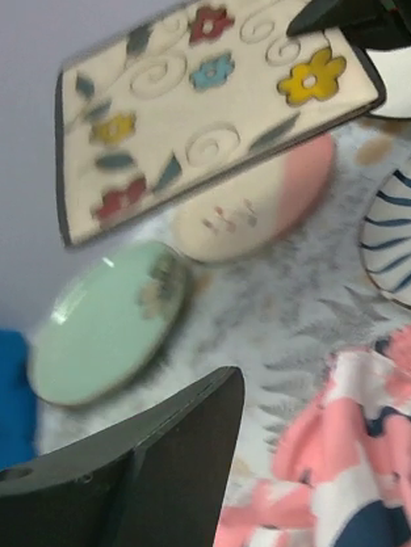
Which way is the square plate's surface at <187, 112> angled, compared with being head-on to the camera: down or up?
up
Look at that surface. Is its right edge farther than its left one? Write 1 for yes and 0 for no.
0
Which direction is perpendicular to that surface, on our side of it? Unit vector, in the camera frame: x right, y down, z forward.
[-0.45, -0.55, -0.70]
